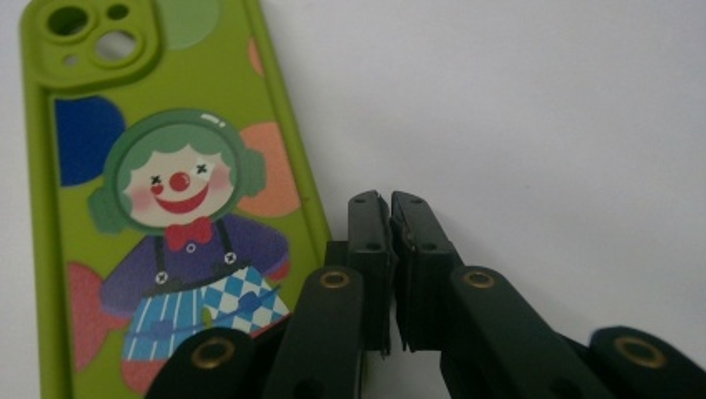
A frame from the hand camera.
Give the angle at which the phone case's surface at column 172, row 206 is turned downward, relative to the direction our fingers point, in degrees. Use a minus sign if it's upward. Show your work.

Normal (right, down, forward): (0.06, -0.25, -0.97)
Fingers: (-0.01, -0.31, 0.95)
Result: -32

